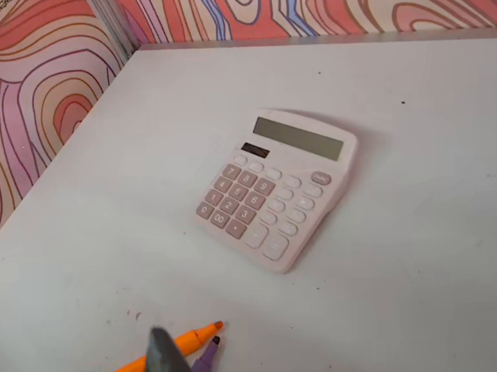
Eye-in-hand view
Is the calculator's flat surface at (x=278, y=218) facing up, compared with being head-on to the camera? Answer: yes
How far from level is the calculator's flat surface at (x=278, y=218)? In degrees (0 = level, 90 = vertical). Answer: 8 deg
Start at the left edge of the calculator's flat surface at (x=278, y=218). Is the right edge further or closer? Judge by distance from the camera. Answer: closer
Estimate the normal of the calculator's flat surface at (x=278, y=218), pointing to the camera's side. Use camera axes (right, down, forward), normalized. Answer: (-0.37, -0.51, -0.78)
